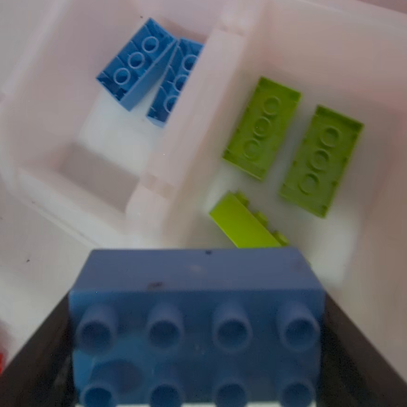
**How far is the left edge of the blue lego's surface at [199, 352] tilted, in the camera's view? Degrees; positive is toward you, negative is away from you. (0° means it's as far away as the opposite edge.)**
3

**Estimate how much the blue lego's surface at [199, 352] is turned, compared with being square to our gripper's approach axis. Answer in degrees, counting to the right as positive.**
1

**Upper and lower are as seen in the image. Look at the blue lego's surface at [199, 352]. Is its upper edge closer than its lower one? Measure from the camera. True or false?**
True.

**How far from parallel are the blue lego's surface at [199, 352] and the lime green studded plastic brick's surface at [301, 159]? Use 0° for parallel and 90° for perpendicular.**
24°.

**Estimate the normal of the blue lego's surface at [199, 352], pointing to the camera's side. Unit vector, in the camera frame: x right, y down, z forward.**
[0.06, 0.26, -0.96]

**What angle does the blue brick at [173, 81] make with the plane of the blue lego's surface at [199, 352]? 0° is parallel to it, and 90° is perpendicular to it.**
12°.

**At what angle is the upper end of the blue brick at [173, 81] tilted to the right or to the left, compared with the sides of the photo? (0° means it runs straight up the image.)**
23° to the right.

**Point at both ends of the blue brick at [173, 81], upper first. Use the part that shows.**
[191, 38] and [155, 123]

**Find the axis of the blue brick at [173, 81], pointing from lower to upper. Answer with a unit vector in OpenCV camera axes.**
[0.38, -0.92, -0.01]

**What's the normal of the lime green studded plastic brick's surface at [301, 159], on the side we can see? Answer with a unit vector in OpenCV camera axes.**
[-0.20, -0.06, -0.98]

